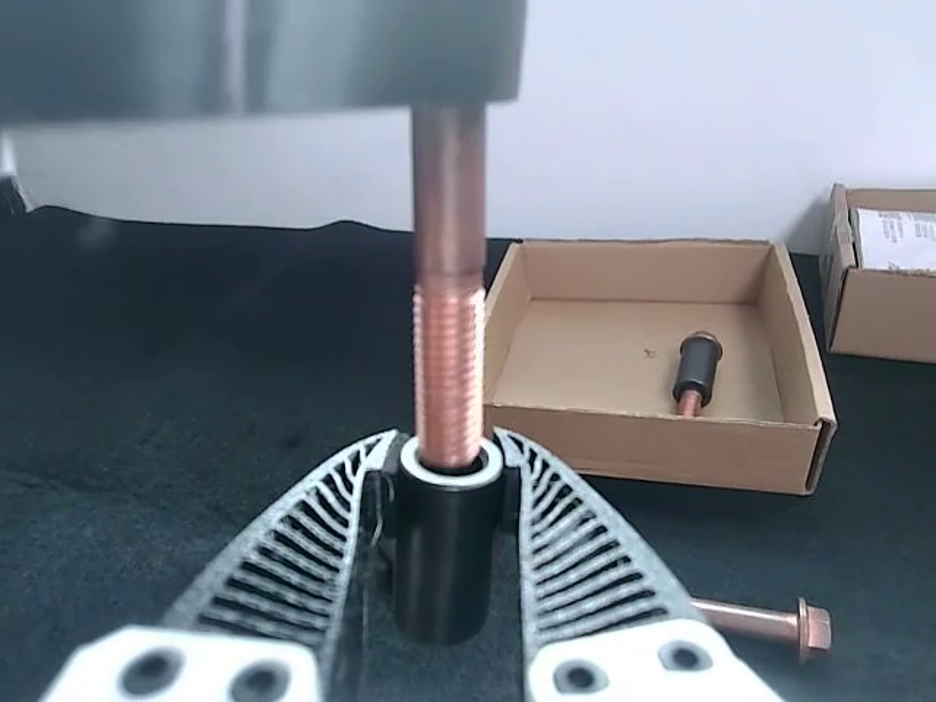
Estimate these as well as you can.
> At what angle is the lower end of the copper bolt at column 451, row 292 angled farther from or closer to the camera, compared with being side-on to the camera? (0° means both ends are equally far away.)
19° farther.
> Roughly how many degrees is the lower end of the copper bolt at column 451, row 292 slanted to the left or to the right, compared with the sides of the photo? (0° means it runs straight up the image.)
1° left.
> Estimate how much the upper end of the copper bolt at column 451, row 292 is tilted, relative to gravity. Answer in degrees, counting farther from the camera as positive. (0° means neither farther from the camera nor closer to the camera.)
12
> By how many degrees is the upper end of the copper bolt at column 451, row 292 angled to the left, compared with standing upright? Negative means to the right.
-9
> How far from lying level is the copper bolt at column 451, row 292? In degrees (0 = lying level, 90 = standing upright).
75°.
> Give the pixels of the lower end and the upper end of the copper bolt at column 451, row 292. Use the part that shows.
column 448, row 470 and column 454, row 106
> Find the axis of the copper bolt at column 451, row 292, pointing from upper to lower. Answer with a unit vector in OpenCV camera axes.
[-0.03, 0.92, 0.39]
